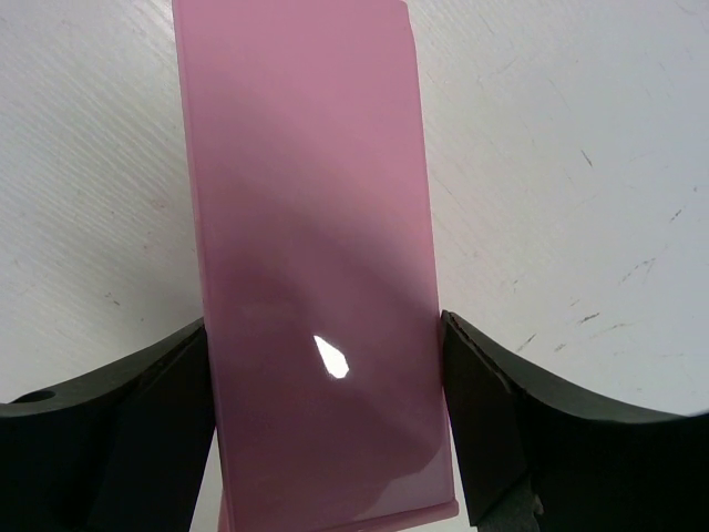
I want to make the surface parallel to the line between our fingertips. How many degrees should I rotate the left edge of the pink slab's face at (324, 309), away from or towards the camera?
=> turn it 13° away from the camera
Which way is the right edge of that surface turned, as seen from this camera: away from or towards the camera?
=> away from the camera
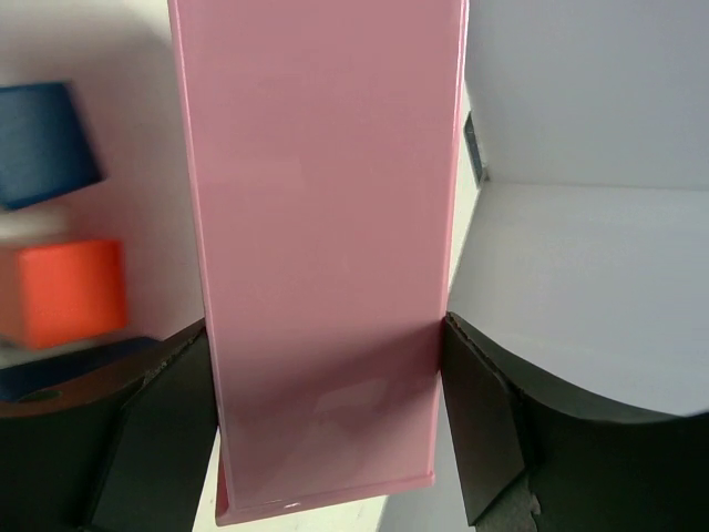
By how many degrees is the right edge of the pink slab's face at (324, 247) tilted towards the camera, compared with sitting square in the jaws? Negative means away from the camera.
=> -11
